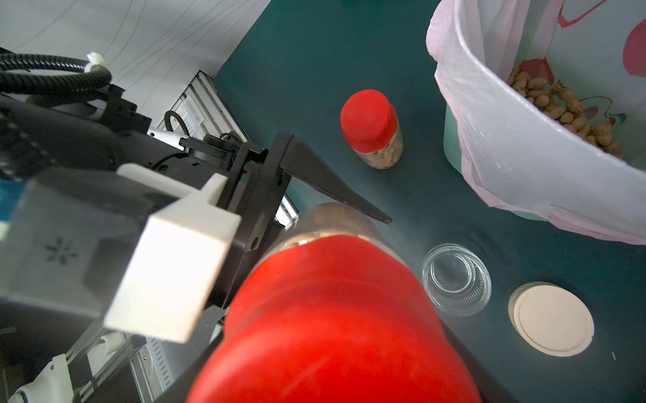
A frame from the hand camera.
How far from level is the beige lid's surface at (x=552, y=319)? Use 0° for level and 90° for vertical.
1 deg

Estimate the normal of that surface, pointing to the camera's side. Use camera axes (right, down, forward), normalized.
[-0.39, -0.12, -0.91]

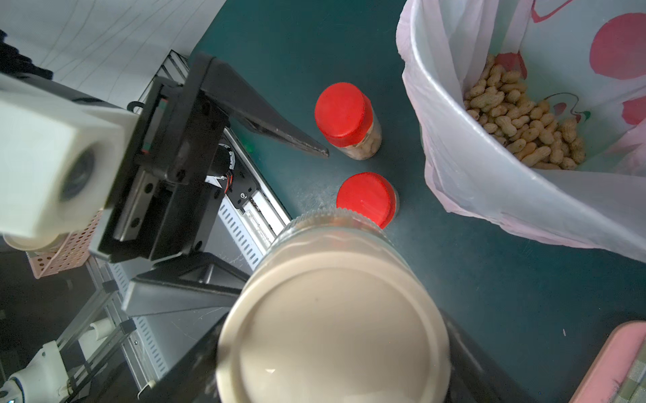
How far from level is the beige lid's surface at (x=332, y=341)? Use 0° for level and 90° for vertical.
20 deg

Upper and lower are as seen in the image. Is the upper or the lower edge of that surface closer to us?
upper

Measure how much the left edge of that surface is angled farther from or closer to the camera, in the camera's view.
0 deg

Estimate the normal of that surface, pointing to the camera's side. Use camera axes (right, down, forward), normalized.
[-0.04, 0.10, -0.99]

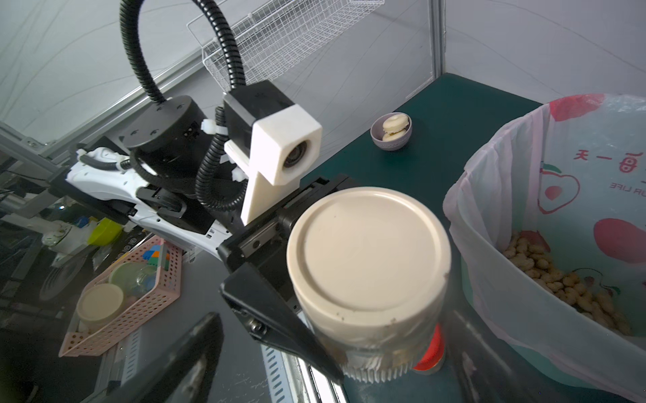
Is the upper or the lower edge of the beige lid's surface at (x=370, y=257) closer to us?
lower

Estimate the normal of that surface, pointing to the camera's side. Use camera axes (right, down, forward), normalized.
[-0.19, -0.59, -0.79]

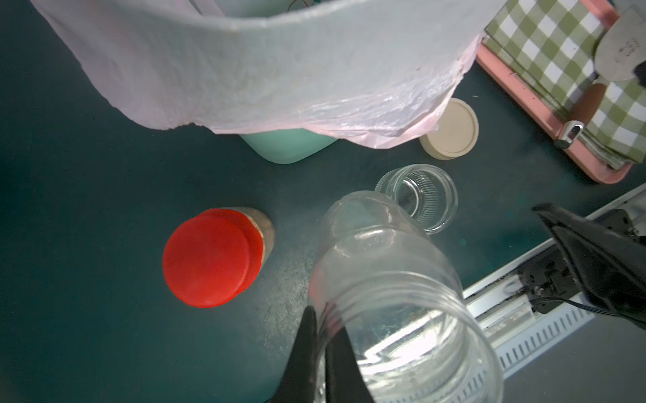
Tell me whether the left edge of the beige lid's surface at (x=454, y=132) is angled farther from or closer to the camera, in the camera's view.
closer

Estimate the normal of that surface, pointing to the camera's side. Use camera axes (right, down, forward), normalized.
[0.12, -0.02, -0.99]

